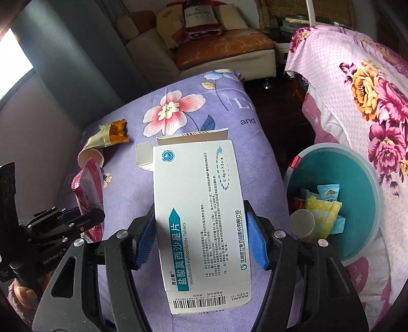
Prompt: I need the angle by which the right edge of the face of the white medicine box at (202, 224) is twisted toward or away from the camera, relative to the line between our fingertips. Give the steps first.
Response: Normal (right, down, forward): (0.06, -0.33, -0.94)
Line between the fingertips: (1.00, 0.00, 0.02)
Result: away by 2°

